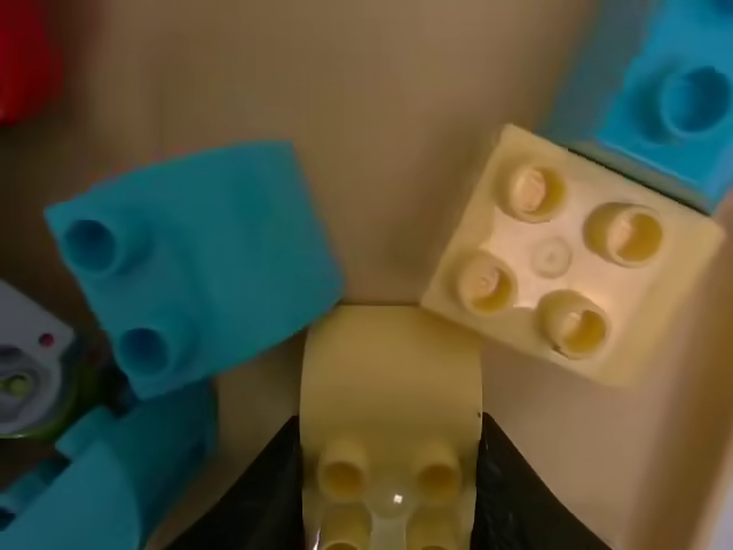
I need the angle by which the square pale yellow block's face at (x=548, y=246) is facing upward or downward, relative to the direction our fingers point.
up by 16°
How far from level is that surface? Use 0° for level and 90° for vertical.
4°
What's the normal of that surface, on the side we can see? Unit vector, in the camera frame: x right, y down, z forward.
[-0.15, 0.17, -0.97]
